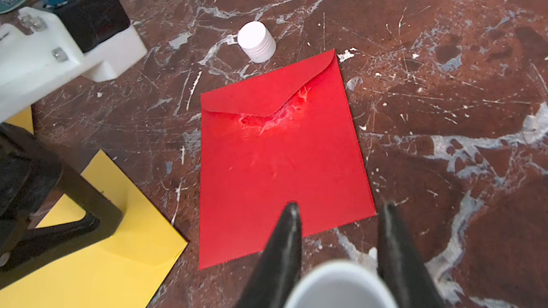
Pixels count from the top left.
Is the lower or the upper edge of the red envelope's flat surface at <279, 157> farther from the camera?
The upper edge

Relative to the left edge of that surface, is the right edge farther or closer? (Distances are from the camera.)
Closer

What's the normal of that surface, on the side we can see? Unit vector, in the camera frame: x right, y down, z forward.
(-0.37, -0.24, -0.90)

